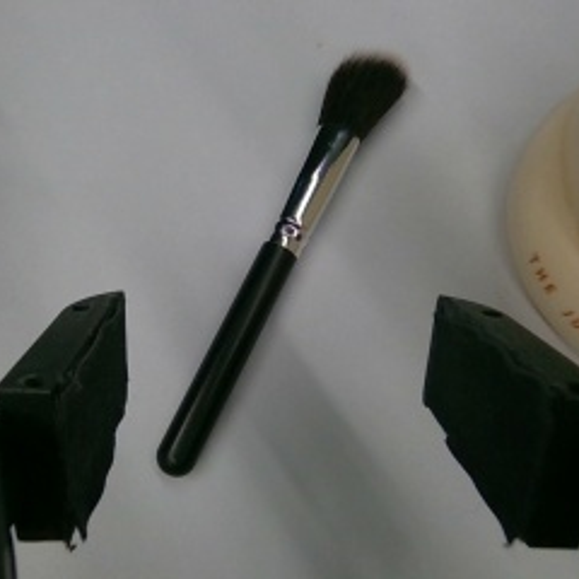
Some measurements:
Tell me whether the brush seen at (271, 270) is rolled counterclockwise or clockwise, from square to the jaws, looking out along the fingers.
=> clockwise
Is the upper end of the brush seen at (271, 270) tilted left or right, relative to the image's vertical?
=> right
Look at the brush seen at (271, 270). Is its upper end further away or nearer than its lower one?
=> further away
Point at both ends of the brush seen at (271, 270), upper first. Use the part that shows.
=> (382, 55) and (166, 472)
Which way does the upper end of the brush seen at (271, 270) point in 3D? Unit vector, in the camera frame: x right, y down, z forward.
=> (0.43, -0.86, 0.29)
